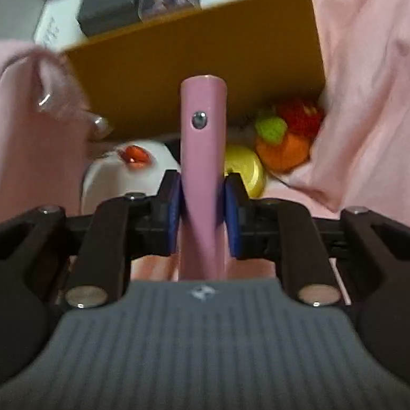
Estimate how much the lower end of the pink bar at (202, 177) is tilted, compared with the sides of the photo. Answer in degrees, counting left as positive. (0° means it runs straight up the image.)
0
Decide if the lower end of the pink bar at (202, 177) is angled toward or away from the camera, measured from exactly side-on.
Toward
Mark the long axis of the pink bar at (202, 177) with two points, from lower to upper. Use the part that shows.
(201, 279) and (202, 75)
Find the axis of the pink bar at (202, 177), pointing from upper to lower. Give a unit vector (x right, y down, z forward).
(0.00, 1.00, -0.10)
